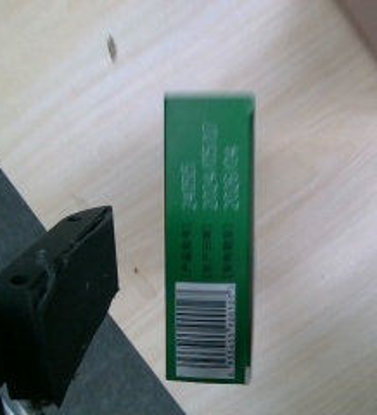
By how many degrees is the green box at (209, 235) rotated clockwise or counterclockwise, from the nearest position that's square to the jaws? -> 0°
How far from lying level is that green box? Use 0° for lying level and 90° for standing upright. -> 0°
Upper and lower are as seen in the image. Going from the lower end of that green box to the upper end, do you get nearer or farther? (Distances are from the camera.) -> nearer
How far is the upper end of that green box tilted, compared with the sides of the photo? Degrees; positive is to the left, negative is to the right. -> 1
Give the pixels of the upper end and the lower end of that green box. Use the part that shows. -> (207, 95) and (210, 384)
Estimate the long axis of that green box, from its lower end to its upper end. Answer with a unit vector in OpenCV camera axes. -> [-0.02, -1.00, -0.07]
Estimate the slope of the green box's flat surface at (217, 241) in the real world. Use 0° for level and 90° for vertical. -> 3°
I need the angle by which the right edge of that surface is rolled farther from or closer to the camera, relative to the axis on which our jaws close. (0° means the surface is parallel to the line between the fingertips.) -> 4° closer
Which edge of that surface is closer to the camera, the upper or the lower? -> upper
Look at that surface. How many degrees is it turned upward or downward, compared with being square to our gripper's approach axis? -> 13° up
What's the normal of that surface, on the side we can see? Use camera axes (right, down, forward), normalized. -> [-0.19, 0.08, -0.98]
